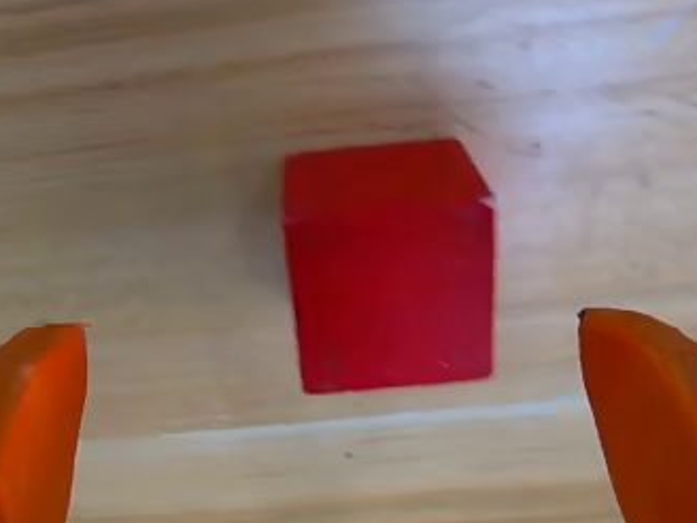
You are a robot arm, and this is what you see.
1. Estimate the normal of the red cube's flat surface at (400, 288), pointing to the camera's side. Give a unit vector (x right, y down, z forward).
(0.05, 0.44, -0.90)
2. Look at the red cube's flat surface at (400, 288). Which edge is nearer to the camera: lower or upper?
the upper edge
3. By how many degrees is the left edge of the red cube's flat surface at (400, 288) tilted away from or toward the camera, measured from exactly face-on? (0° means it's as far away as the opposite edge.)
7° toward the camera
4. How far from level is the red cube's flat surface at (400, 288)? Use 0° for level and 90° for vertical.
1°
